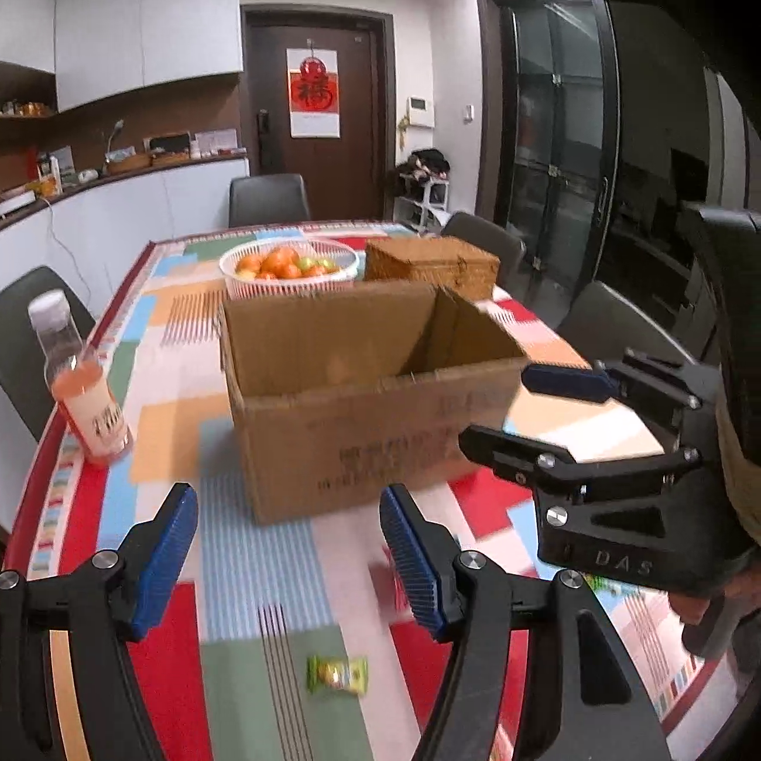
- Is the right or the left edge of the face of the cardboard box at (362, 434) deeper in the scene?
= Right
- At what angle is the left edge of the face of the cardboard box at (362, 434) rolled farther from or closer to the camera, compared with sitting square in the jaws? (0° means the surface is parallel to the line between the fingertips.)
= Closer by 11°
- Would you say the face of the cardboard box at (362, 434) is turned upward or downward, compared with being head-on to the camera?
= Down
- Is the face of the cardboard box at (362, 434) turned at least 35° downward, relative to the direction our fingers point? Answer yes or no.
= No
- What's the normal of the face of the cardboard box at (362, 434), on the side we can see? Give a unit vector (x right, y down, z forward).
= x=0.37, y=0.62, z=-0.69
